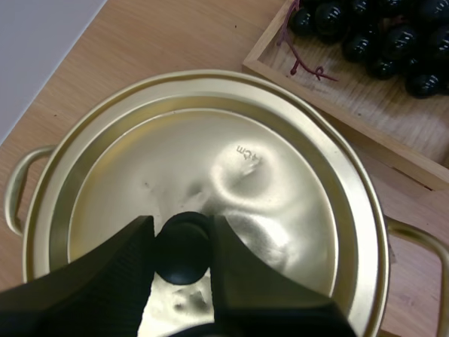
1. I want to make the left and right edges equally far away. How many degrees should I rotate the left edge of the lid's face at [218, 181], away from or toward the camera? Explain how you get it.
Normal (right, down, forward): (-0.08, -0.05, -1.00)
Result: Turn it 6 deg toward the camera.
